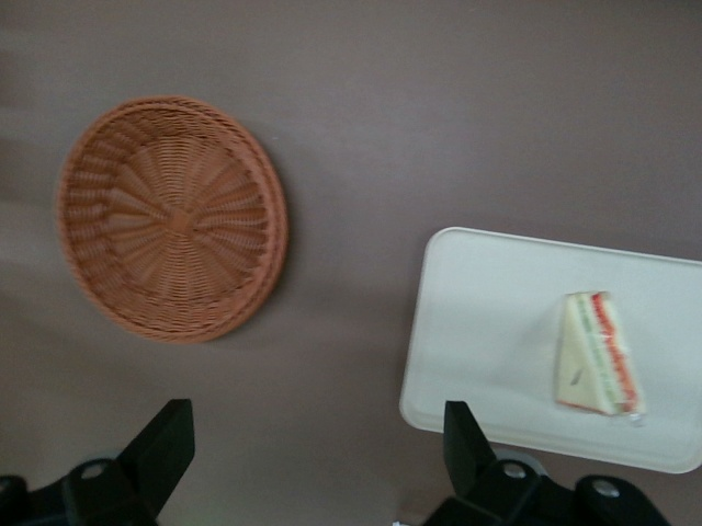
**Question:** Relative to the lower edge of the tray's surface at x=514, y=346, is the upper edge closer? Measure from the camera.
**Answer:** yes

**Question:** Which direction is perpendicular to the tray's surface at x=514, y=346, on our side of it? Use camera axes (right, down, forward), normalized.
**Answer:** (-0.10, 0.12, -0.99)

